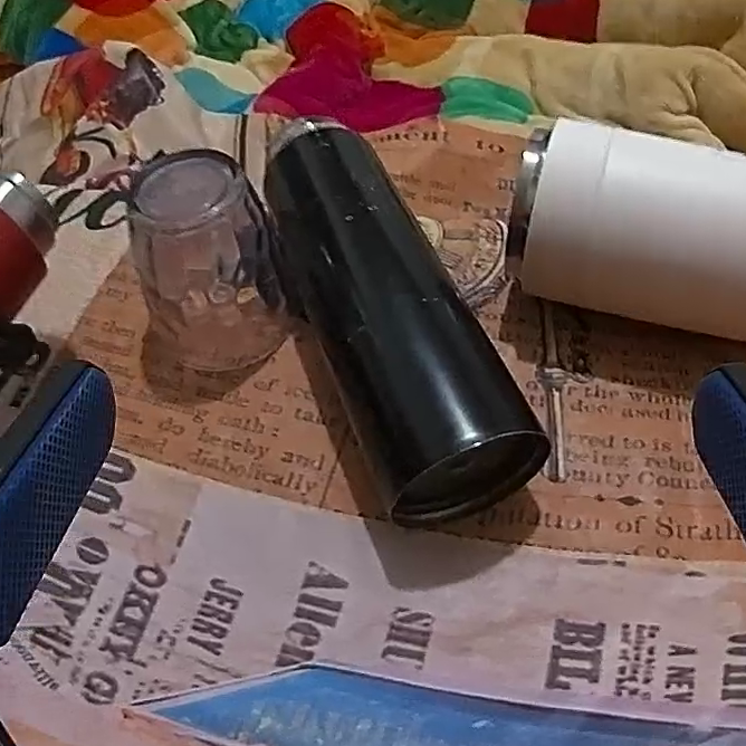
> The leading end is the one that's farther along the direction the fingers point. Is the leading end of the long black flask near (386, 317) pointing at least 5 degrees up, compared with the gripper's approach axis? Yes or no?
Yes.
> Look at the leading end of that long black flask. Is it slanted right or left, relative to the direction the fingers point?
Left.
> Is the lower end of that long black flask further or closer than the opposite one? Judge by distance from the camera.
Closer.
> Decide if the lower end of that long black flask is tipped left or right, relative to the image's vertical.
Right.
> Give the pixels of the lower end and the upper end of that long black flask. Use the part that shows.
(486, 507) and (290, 124)
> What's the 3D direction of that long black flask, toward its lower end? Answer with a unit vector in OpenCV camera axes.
(0.35, 0.76, -0.54)
